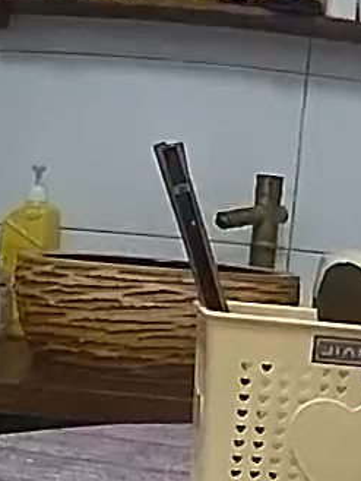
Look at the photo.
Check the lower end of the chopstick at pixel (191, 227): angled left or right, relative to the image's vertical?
right

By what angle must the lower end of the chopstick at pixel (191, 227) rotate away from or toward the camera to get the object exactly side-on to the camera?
0°

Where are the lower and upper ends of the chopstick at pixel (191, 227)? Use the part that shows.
(217, 314) and (166, 140)

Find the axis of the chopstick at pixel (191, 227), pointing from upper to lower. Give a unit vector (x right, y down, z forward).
x=0.28, y=0.96, z=0.01

